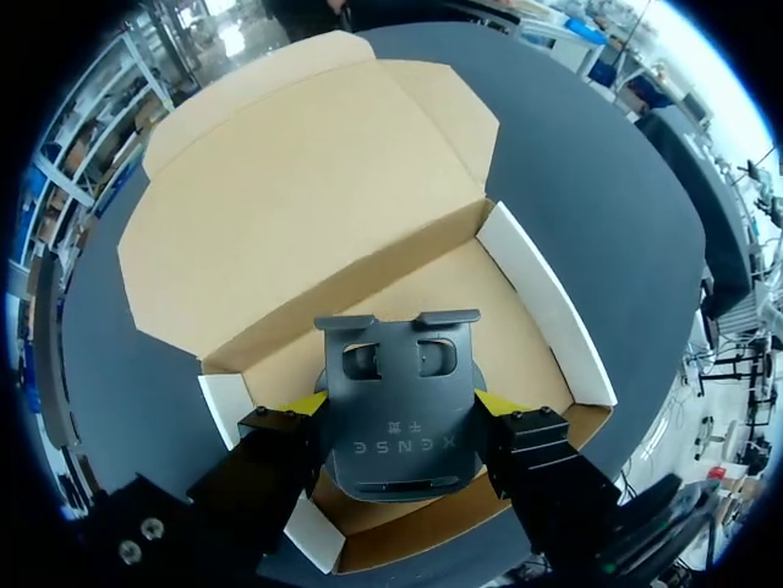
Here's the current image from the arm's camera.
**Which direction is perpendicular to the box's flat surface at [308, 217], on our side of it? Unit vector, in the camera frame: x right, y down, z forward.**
(0.13, 0.02, -0.99)

